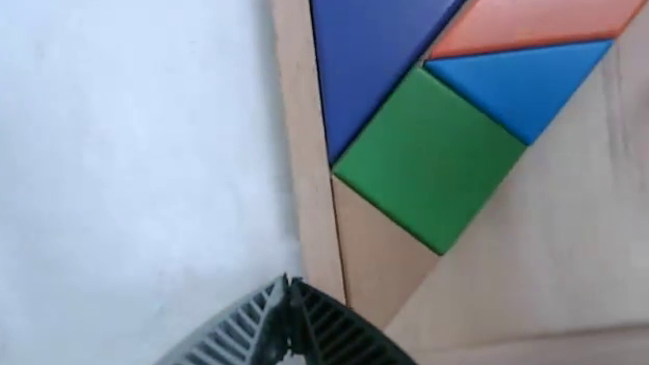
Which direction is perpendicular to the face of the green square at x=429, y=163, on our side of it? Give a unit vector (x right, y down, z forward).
(-0.04, -0.07, -1.00)
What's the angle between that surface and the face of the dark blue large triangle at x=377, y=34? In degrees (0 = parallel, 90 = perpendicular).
2 degrees
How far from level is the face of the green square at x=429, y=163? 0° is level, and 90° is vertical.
1 degree
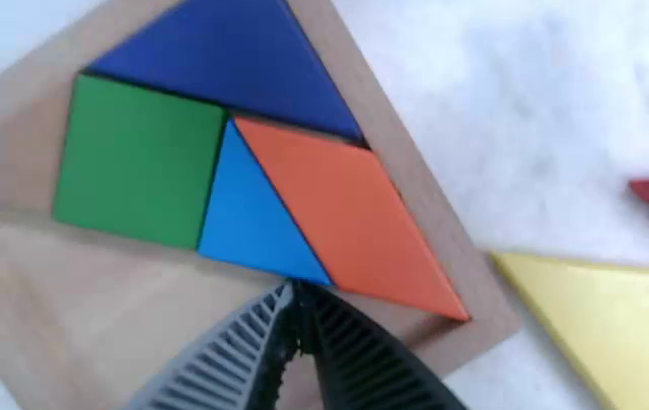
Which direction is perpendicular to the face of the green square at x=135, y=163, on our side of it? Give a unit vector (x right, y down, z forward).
(0.01, 0.09, -1.00)
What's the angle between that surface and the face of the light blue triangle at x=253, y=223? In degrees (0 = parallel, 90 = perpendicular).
1 degree
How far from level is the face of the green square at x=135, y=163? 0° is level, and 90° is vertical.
2 degrees
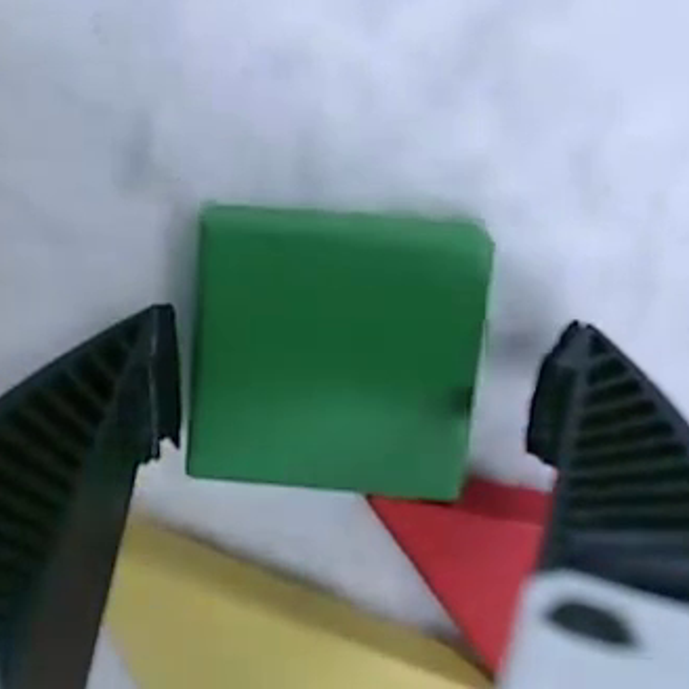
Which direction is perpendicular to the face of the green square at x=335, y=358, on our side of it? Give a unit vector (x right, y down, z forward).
(0.03, 0.43, -0.90)
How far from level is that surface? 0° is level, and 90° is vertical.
1 degree
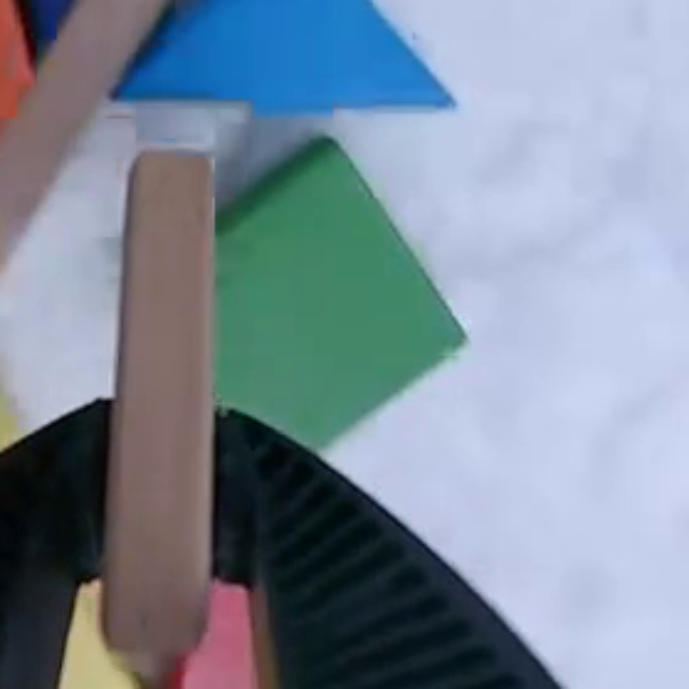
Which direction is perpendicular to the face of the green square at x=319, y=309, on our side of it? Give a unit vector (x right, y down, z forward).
(0.22, 0.24, -0.95)
